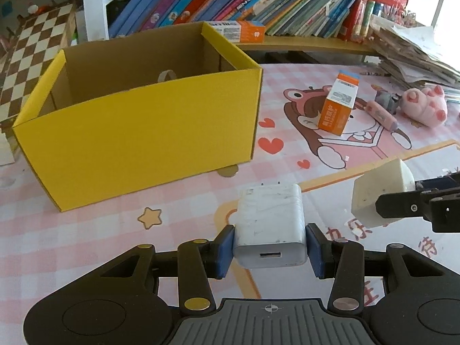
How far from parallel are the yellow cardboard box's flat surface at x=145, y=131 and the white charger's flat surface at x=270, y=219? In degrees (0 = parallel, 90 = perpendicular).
81°
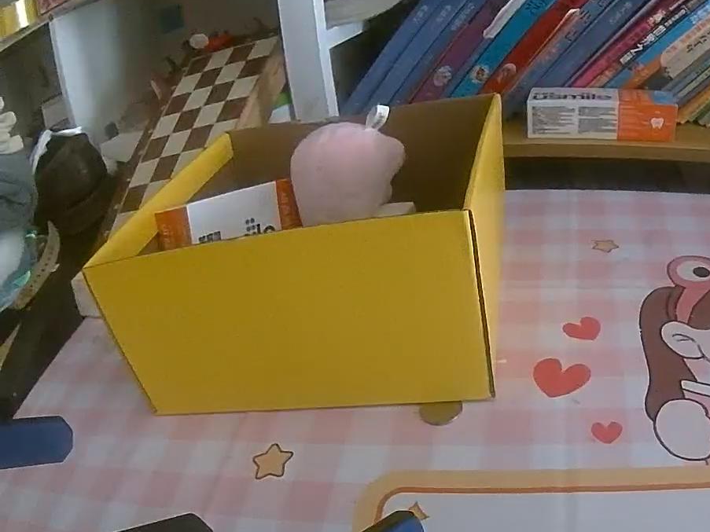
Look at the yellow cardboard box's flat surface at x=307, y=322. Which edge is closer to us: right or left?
the right edge
